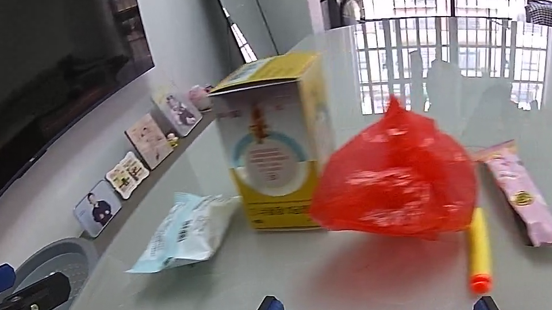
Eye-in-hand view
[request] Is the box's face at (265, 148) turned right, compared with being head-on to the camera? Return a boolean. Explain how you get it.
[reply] Normal (right, down, forward): (-0.27, 0.51, -0.82)
Result: False
